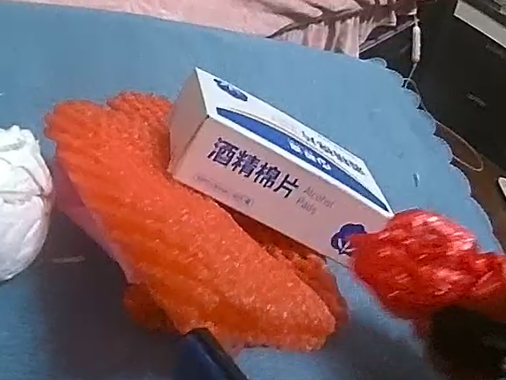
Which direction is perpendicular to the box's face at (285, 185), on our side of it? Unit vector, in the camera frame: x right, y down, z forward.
x=0.21, y=0.42, z=-0.88
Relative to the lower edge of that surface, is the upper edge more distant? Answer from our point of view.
no
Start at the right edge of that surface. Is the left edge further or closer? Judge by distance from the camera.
closer
